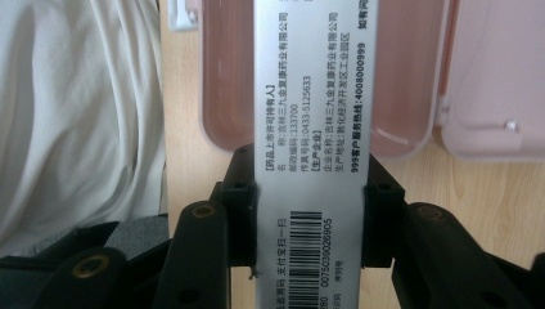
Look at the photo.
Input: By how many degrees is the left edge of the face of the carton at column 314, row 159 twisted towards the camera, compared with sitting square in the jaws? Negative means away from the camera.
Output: -2
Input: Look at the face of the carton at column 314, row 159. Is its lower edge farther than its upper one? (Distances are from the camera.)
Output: Yes
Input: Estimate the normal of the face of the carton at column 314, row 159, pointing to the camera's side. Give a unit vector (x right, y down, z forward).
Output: (-0.03, 0.19, -0.98)
